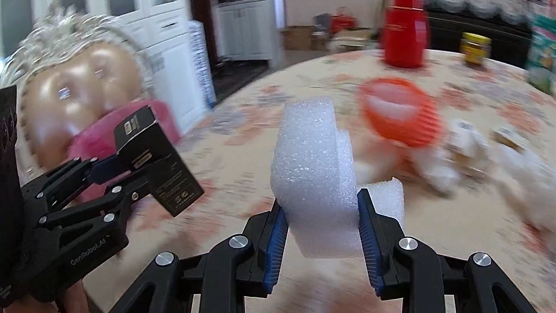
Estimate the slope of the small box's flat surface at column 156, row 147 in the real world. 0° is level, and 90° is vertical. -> 86°
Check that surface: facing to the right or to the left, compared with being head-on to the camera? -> Right
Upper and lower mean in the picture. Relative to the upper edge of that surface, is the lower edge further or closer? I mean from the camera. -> Further
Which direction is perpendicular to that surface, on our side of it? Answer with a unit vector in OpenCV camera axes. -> (0.62, 0.46, -0.63)
